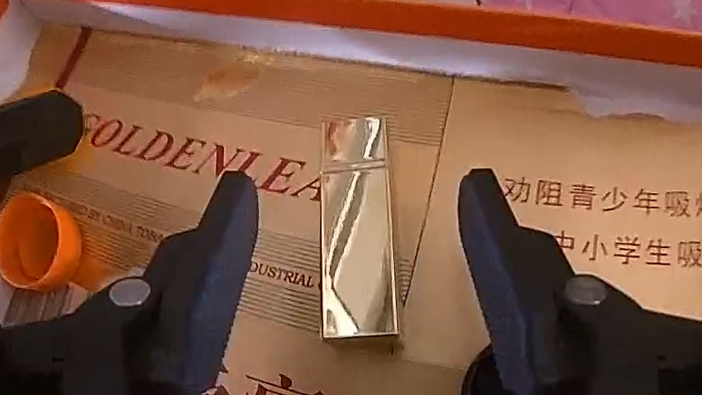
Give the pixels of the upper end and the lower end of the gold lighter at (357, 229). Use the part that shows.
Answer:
(355, 116) and (359, 341)
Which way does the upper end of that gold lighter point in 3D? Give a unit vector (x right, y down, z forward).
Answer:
(-0.01, -0.91, 0.41)
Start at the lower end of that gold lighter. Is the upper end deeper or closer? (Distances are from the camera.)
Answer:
deeper
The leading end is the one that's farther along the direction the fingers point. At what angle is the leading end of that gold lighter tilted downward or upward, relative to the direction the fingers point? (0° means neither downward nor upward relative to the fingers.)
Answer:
35 degrees upward
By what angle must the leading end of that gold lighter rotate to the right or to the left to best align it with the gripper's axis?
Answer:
turn it 1 degree to the right
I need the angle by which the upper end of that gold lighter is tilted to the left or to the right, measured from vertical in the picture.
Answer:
1 degree to the left
